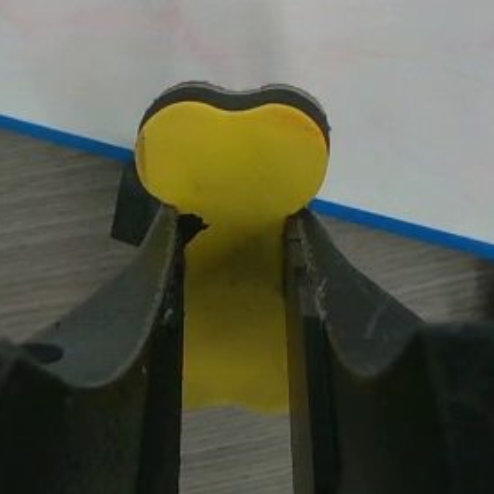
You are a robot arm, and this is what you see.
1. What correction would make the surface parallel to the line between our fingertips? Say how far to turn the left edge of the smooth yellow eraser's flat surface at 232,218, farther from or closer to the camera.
Turn it 1° closer to the camera.
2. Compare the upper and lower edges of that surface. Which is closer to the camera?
The upper edge.
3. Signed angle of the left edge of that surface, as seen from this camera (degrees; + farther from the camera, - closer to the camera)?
3
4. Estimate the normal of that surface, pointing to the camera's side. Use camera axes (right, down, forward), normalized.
(-0.03, 0.40, -0.91)
